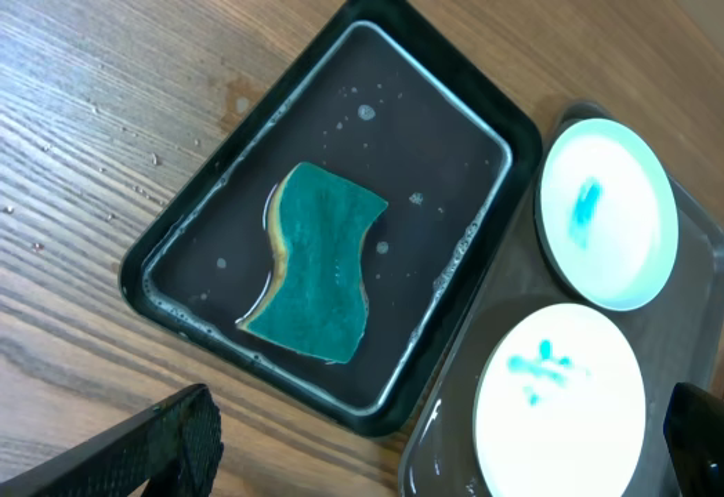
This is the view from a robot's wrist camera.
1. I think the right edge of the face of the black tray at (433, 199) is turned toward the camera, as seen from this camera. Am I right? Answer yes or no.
No.
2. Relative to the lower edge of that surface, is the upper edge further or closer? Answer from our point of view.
Further.
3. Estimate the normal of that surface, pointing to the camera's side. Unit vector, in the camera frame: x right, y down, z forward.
x=0.31, y=-0.11, z=-0.94
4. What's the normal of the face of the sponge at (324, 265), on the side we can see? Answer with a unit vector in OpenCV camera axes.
x=0.36, y=-0.11, z=-0.93
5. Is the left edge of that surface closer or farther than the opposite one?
Closer.
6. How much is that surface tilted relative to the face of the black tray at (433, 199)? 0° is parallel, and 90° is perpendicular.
3°.
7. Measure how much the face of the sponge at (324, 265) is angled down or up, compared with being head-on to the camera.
Up by 5°.
